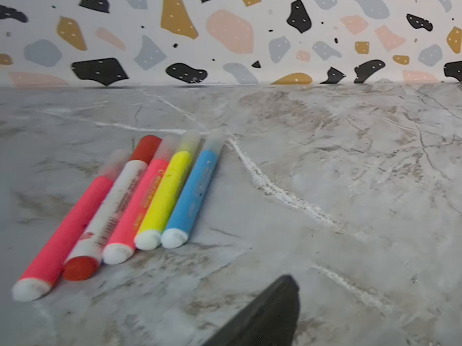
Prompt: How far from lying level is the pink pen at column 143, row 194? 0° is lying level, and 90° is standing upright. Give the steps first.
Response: Ends: upper column 173, row 134; lower column 109, row 264
Axis, lower to upper (right, down, forward): [0.09, -0.61, 0.79]
Up: [-0.25, -0.78, -0.58]
Result: 0°.

